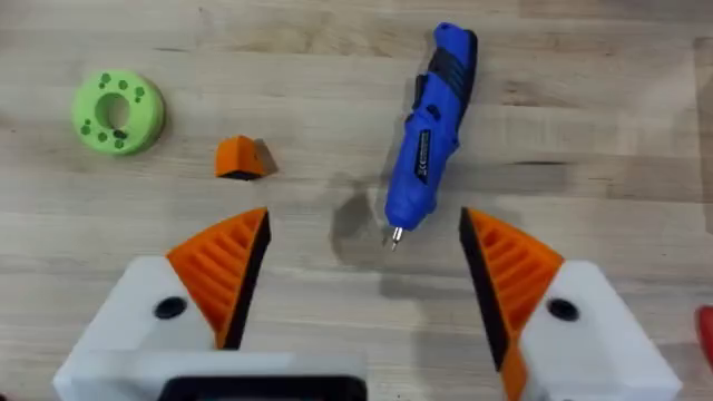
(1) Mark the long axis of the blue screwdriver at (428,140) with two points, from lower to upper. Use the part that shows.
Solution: (395,243) and (464,27)
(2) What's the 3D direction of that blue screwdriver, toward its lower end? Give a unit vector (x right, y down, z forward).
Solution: x=-0.31, y=0.95, z=-0.01
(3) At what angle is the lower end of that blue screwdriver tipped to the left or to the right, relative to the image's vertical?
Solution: to the left by 18°
